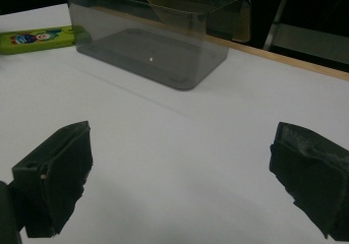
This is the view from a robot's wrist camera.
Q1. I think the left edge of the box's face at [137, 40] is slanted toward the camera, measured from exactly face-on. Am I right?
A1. No

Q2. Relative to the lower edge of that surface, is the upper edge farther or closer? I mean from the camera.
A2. Closer

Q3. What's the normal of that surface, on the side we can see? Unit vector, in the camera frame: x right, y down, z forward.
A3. (-0.50, 0.50, -0.71)

